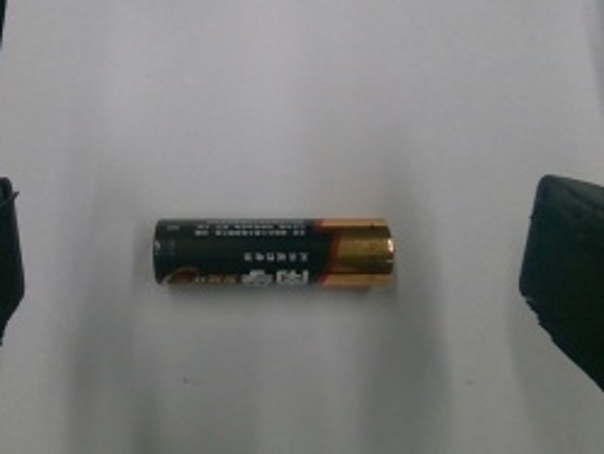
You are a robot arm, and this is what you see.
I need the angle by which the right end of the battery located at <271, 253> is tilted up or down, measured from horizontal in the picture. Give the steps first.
Ends: right <394, 255>; left <153, 252>
Result: 1° down.
